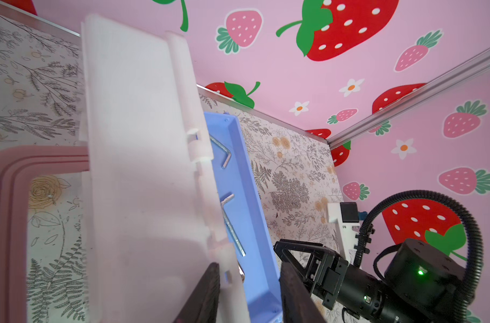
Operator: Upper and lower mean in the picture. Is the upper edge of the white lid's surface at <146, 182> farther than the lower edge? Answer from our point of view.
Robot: yes
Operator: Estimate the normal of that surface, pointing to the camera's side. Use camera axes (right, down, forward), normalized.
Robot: x=0.45, y=-0.34, z=-0.83
